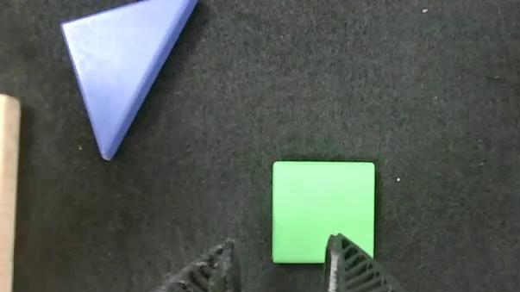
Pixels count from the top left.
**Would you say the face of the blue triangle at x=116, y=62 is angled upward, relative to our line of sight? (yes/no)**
Yes

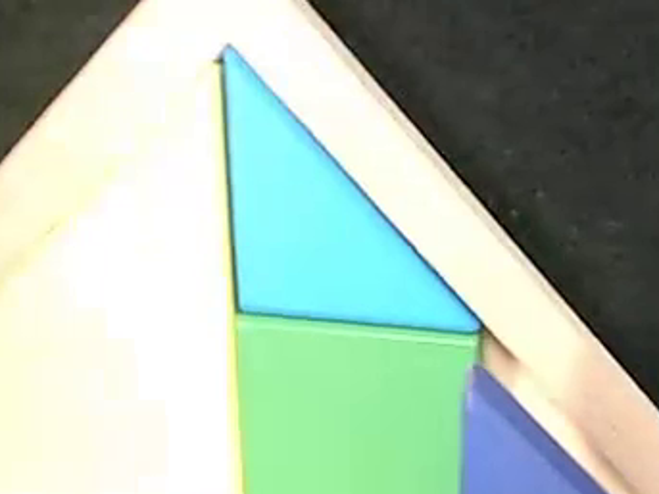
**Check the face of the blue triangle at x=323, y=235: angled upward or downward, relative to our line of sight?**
Down

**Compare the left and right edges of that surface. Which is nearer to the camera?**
Right

